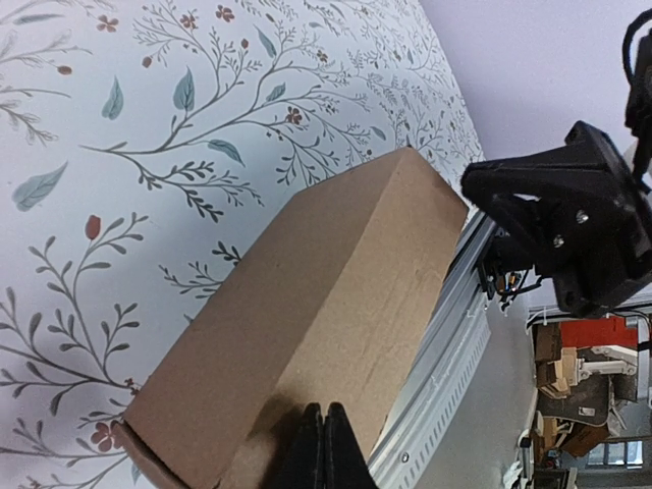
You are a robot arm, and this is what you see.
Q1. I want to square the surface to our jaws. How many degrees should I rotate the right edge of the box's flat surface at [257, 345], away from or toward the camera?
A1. turn it away from the camera by 34 degrees

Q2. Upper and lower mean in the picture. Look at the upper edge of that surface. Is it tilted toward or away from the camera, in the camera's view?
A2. away

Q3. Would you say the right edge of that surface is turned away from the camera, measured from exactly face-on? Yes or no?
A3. no

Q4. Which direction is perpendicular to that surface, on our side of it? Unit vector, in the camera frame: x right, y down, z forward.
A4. x=-0.55, y=-0.72, z=-0.41

